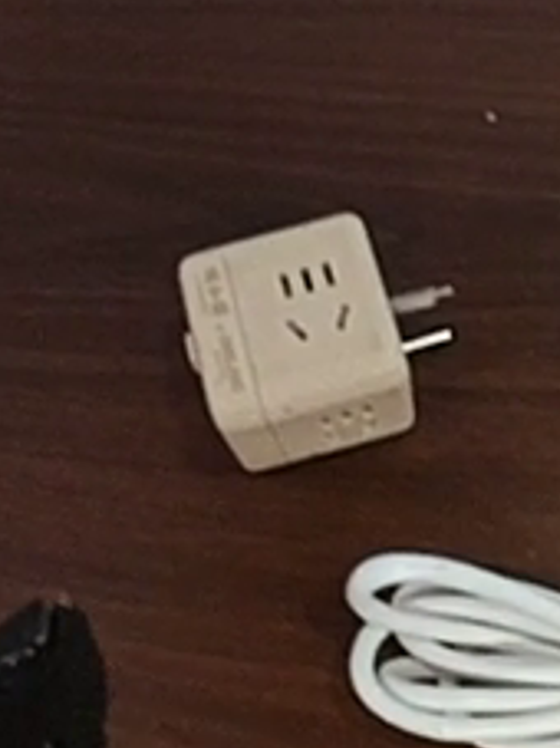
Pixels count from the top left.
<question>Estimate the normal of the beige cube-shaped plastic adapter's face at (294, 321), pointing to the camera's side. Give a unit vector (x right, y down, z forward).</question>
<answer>(-0.13, -0.34, -0.93)</answer>
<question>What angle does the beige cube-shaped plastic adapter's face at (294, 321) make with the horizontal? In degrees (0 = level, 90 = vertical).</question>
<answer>1°</answer>
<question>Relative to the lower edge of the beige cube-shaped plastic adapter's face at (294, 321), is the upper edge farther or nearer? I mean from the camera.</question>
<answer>farther</answer>
